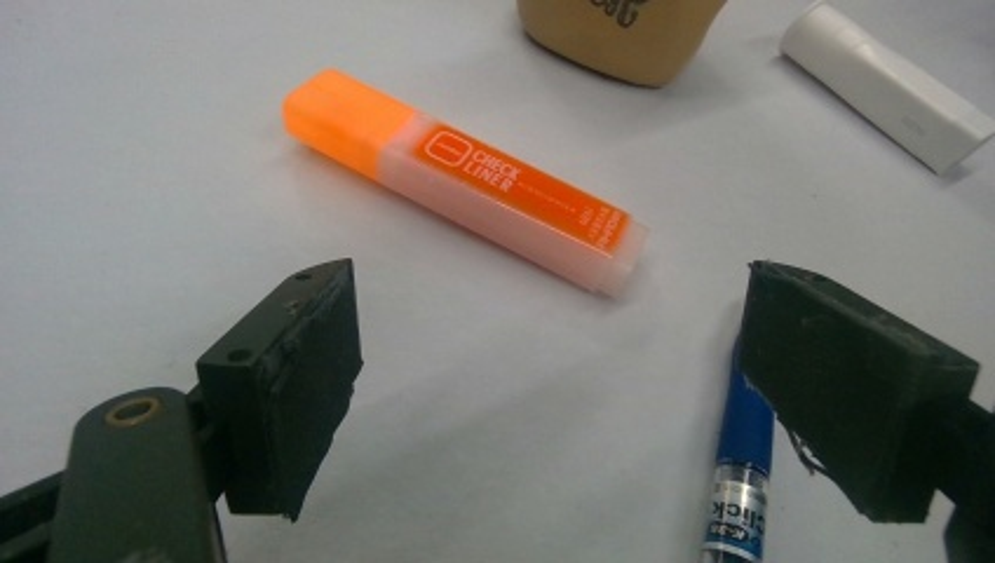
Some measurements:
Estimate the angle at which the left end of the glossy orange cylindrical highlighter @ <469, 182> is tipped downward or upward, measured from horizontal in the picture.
Up by 27 degrees.
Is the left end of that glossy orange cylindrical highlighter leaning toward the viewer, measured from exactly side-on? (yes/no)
No.
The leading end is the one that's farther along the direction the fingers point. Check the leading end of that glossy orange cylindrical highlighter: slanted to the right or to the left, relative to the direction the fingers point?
Left.
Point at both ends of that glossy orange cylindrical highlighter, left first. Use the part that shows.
<289, 91> and <634, 265>
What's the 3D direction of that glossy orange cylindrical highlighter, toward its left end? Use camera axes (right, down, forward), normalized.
[-0.87, -0.46, 0.14]
